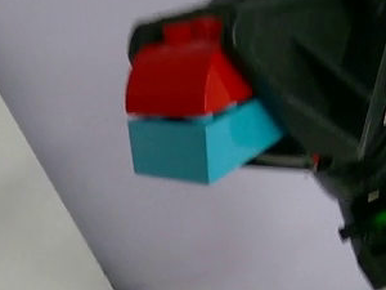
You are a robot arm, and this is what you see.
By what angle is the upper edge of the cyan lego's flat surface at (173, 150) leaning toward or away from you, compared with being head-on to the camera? Toward me by 19 deg.
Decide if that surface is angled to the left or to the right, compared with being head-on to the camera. To the left.
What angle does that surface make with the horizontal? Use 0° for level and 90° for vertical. 70 deg.
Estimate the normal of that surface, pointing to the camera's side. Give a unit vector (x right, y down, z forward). x=-0.47, y=0.27, z=-0.84
